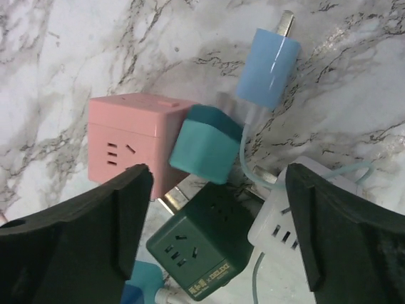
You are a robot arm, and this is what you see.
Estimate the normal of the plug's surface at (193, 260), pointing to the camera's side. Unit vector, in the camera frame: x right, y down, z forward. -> (-0.38, 0.25, -0.89)
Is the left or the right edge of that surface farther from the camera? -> the left edge
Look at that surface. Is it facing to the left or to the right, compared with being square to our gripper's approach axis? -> to the left
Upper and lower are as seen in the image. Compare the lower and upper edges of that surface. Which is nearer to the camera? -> the upper edge
